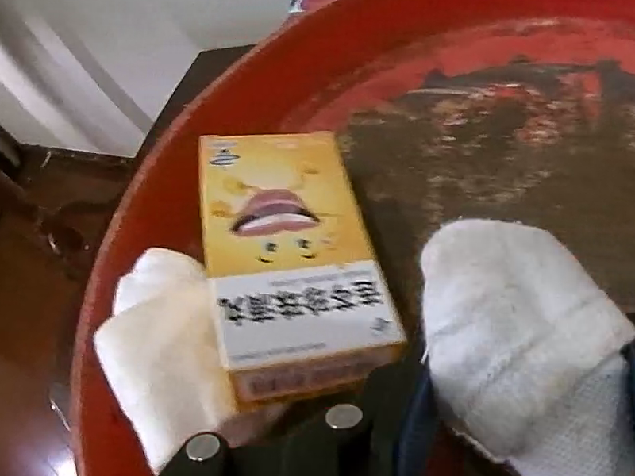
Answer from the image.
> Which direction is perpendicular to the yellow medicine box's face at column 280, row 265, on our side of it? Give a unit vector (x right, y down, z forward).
[0.12, -0.60, -0.79]
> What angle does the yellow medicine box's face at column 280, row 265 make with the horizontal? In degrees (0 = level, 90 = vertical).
37 degrees
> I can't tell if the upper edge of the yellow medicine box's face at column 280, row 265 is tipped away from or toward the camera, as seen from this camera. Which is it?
away from the camera
